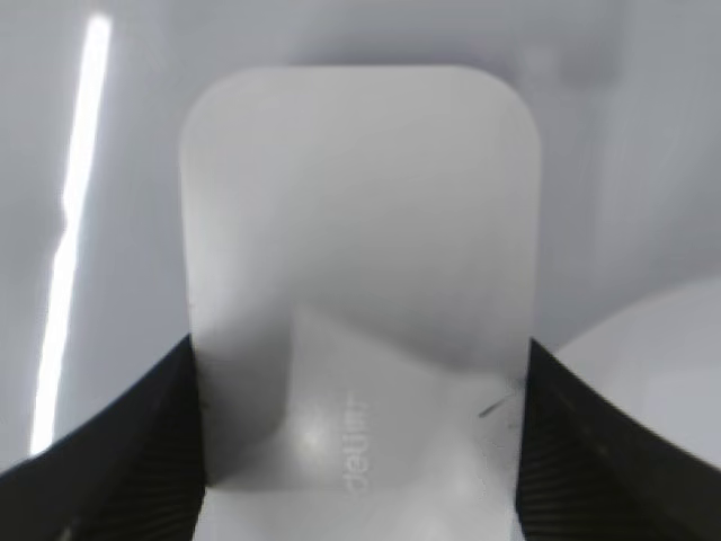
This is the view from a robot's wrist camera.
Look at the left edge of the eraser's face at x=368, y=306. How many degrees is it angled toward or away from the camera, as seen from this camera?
2° away.
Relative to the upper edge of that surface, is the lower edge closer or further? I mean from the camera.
Further.
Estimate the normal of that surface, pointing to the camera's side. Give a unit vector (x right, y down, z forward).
x=-0.05, y=0.24, z=-0.97
